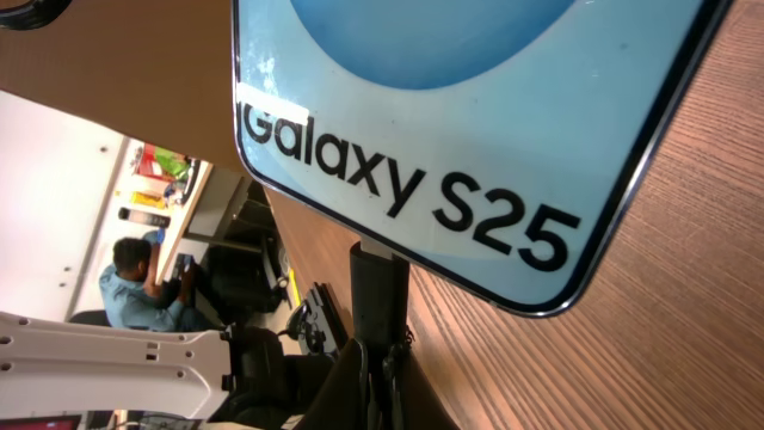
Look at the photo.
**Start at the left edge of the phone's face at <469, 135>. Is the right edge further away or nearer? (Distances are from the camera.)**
Nearer

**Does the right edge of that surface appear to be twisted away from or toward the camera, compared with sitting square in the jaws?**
Toward the camera

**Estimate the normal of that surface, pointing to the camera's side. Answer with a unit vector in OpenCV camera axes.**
[-0.56, 0.29, -0.78]

